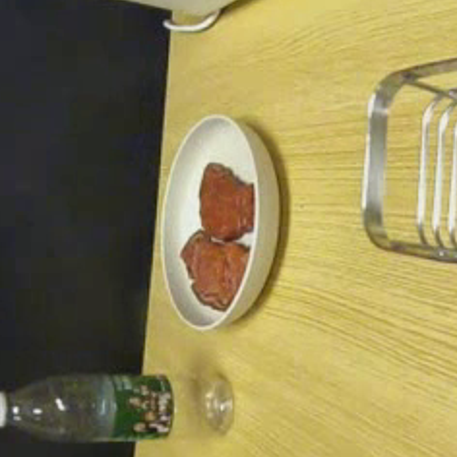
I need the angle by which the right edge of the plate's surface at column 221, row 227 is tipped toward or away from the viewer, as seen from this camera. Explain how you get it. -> Normal (right, down, forward): [-0.87, -0.12, -0.47]
Result: 62 degrees toward the viewer.
